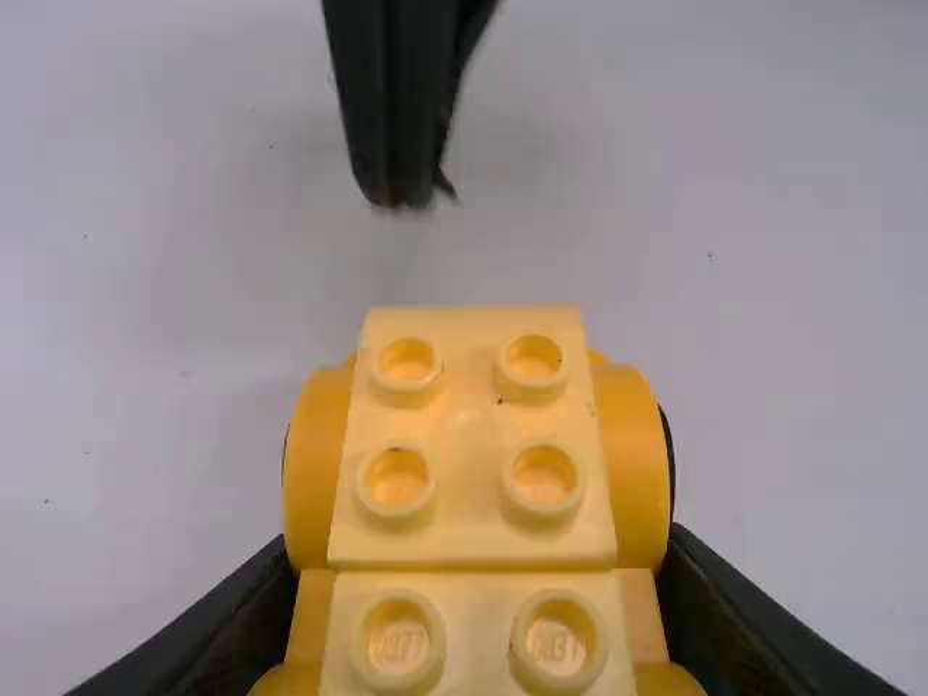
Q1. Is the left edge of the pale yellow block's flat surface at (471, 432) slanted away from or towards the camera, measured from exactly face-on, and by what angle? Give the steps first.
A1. Normal (right, down, forward): (-0.02, -0.58, -0.82)
Result: 0 degrees.

